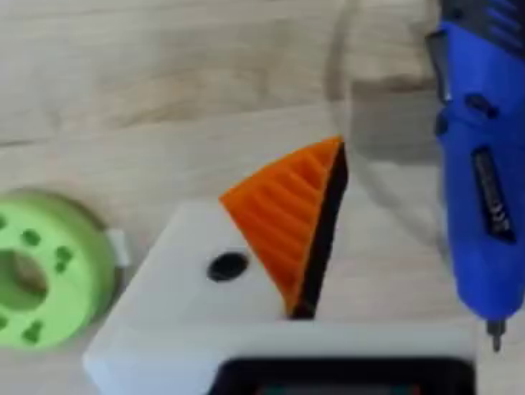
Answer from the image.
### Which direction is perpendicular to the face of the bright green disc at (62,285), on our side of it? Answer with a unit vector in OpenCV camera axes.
x=-0.35, y=0.33, z=-0.88

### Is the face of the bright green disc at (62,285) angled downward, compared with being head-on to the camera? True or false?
True.

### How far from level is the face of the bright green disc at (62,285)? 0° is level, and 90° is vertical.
0°.

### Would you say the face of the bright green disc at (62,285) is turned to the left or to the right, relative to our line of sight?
Left.

